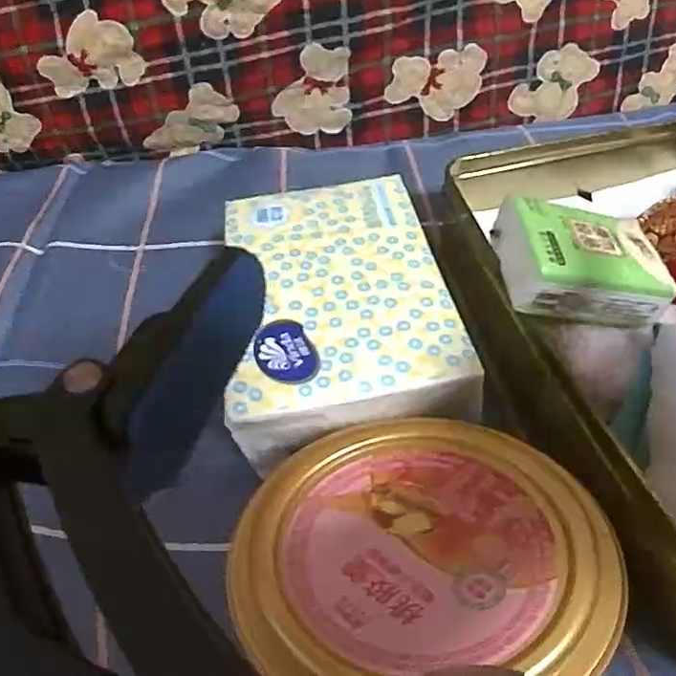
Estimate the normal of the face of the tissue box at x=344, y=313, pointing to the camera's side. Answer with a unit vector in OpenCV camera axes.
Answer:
(-0.11, -0.62, -0.78)
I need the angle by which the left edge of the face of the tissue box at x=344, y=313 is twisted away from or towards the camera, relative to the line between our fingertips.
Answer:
3° towards the camera
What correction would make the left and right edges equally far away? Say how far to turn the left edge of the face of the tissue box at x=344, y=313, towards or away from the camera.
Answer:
turn it 7° towards the camera
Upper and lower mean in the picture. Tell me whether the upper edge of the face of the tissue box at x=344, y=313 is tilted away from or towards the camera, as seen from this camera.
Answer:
away from the camera
